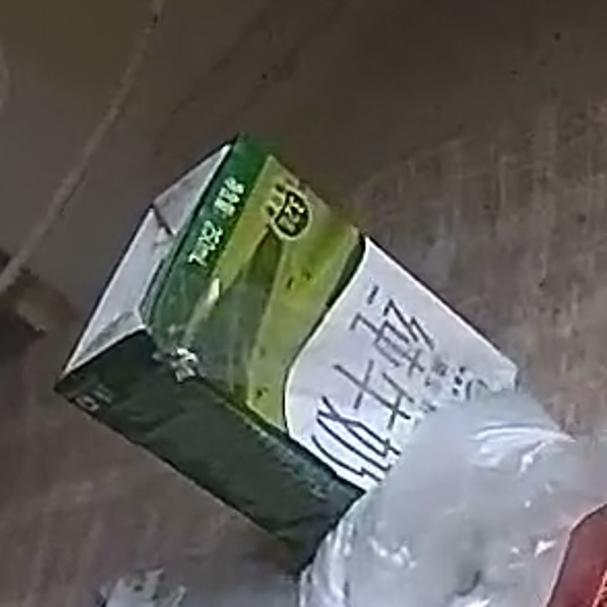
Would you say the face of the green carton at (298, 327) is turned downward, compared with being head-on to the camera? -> No
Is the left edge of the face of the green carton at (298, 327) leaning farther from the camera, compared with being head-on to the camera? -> No
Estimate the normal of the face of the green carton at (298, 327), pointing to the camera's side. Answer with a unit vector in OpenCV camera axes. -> (0.64, -0.29, -0.71)
